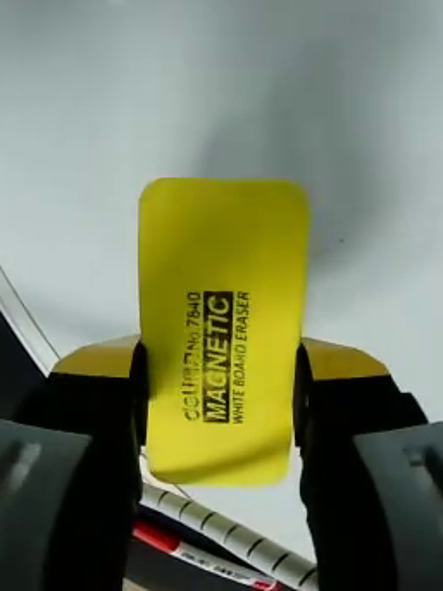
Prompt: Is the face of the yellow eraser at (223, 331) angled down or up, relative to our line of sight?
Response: down

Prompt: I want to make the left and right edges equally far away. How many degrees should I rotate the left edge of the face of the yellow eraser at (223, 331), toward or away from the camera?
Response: turn it 1° toward the camera

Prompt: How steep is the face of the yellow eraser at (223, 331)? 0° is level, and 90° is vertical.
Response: 3°

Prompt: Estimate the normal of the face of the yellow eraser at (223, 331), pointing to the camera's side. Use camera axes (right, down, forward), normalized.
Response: x=-0.02, y=0.22, z=-0.98

